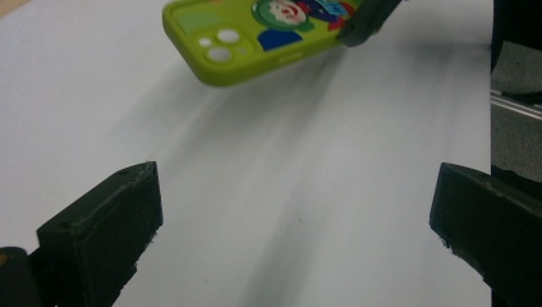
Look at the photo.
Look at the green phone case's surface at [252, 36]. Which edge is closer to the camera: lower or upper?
Lower.
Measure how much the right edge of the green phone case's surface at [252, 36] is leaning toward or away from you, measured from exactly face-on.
7° away.
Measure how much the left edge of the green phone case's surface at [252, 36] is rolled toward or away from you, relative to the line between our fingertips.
7° toward.
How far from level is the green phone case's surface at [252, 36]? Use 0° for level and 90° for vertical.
4°.
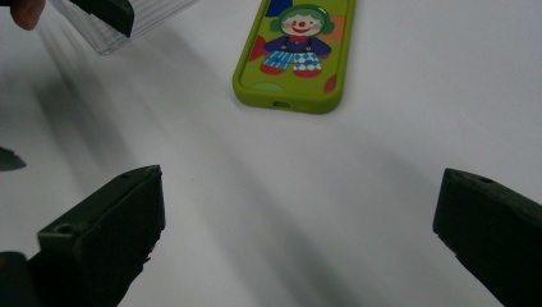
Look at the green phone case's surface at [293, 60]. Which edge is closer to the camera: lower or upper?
Lower.
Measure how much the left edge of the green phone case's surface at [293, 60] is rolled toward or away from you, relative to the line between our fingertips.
8° away.
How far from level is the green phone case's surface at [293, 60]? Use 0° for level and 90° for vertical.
1°.
